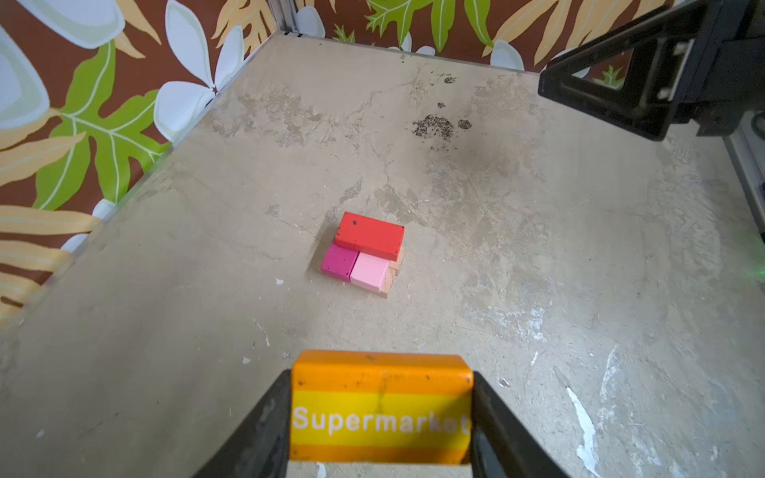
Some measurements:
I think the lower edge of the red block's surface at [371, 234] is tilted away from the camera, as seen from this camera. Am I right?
no
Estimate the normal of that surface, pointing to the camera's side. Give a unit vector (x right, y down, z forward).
x=-0.02, y=-0.47, z=-0.88
